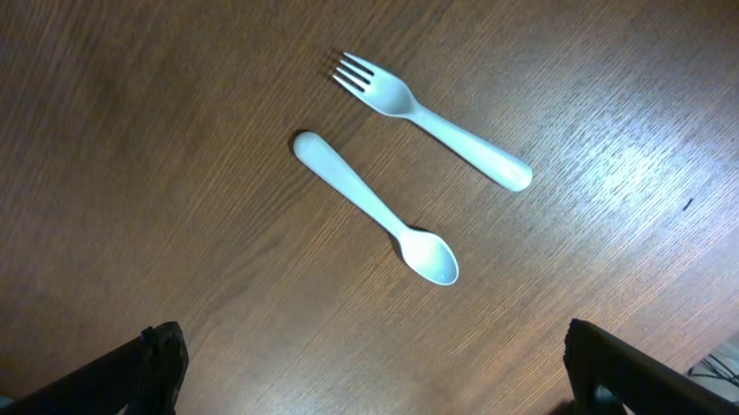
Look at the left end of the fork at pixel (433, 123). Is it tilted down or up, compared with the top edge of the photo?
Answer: Up
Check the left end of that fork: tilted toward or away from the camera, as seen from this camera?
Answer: Toward
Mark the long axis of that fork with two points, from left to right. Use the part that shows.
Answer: (338, 63) and (529, 184)
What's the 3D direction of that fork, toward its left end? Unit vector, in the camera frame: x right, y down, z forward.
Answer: [-0.86, -0.48, -0.19]
